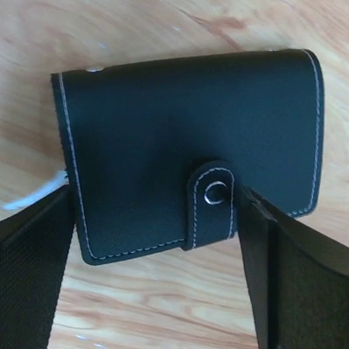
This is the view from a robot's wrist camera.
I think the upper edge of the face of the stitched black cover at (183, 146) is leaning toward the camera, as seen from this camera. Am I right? Yep
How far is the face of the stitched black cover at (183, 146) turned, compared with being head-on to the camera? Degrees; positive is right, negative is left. 18
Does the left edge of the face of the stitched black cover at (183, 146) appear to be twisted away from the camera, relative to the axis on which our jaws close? Nope
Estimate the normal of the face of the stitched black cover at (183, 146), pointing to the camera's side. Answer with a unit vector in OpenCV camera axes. (0.27, 0.28, -0.92)
